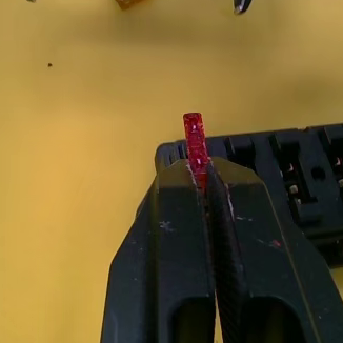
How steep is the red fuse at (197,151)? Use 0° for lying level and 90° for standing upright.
33 degrees
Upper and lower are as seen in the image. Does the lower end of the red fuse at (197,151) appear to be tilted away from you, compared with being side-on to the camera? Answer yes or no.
no
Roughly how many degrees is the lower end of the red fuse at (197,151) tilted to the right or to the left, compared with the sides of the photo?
7 degrees right
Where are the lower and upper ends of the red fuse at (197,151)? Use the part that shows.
(202,190) and (192,112)
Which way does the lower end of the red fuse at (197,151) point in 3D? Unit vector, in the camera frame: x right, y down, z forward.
(0.01, 0.54, -0.84)
